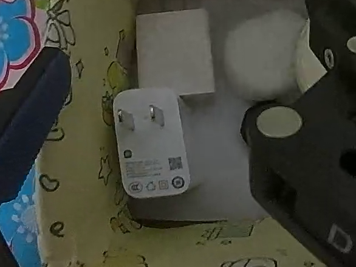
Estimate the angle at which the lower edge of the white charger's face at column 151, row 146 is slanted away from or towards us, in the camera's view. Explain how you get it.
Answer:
Normal (right, down, forward): (-0.16, -0.03, -0.99)
Result: 0°
